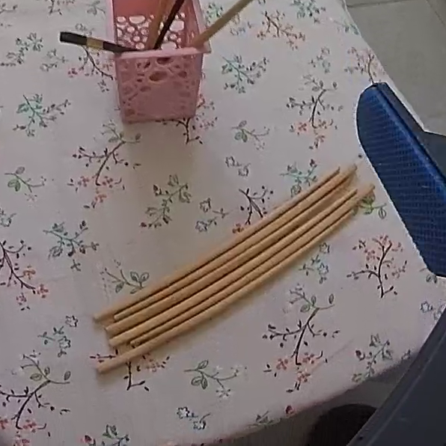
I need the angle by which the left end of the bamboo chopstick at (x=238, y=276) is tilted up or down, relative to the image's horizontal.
Down by 32°

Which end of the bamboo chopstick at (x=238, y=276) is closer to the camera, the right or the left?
The left end

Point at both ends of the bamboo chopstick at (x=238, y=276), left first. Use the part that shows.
(x=110, y=345) and (x=356, y=190)

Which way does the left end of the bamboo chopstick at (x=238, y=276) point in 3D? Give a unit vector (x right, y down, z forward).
(-0.81, 0.51, -0.30)

